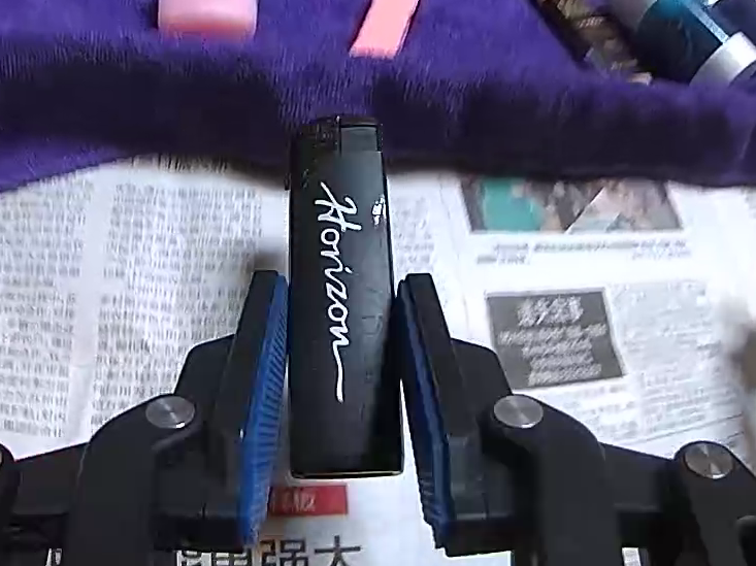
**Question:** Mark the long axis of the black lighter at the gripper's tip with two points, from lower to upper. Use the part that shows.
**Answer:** (344, 479) and (338, 117)

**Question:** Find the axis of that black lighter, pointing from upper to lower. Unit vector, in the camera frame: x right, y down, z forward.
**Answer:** x=0.04, y=0.97, z=-0.24

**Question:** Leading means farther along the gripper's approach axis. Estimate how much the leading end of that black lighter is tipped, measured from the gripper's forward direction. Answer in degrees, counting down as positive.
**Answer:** -47

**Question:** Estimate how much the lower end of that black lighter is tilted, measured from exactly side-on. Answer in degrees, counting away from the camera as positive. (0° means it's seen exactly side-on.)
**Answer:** -14

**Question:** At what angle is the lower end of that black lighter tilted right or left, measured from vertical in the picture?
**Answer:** 1° right

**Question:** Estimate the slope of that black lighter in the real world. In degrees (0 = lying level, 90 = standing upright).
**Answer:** 12°

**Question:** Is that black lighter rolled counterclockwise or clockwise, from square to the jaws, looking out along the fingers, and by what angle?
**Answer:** 1° counterclockwise

